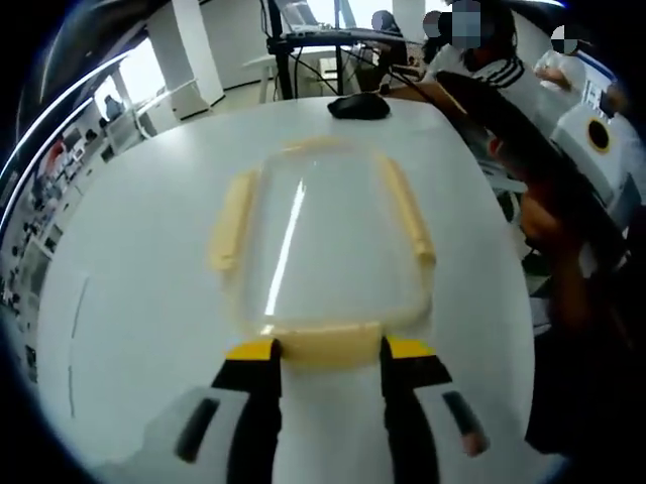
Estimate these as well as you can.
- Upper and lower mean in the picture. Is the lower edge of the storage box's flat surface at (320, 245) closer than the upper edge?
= yes
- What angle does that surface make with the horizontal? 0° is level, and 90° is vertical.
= 0°
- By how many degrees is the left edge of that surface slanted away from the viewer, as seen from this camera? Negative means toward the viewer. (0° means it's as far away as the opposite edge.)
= 8
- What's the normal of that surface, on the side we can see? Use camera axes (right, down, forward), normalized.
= x=-0.10, y=-0.55, z=-0.83
